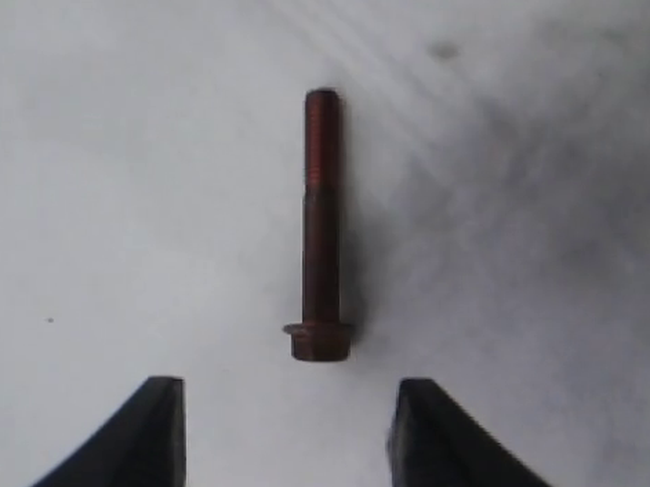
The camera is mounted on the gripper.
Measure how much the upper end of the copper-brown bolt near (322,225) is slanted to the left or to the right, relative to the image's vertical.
right by 1 deg
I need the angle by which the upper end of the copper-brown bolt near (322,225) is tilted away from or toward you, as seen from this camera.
away by 6 deg
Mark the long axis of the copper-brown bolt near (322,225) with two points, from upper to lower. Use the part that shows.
(324,88) and (321,361)
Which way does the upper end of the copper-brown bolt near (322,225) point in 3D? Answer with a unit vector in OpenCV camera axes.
x=0.01, y=-1.00, z=0.07
